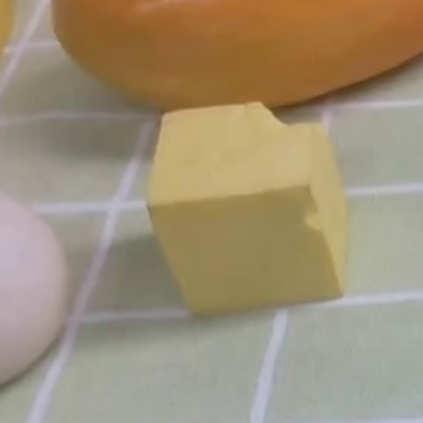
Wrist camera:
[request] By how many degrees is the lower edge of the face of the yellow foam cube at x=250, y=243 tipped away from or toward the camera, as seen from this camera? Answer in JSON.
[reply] {"direction": "away", "degrees": 40}
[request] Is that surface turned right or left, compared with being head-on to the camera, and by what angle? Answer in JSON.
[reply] {"direction": "left", "degrees": 4}
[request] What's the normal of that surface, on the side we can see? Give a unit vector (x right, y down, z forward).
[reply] [-0.08, 0.62, -0.78]
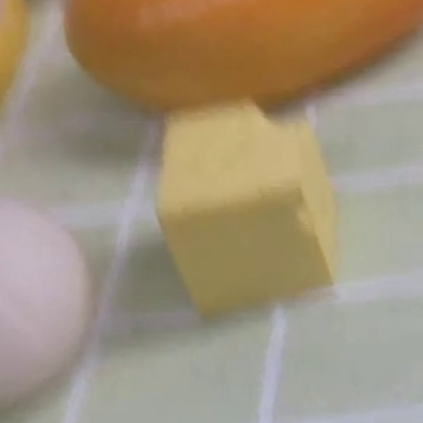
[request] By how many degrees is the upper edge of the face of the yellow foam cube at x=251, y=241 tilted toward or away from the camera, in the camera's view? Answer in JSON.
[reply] {"direction": "toward", "degrees": 40}
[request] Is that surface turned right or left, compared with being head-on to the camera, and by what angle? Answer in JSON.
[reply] {"direction": "left", "degrees": 3}
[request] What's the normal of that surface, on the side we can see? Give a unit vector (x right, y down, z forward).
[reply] [-0.06, 0.63, -0.77]
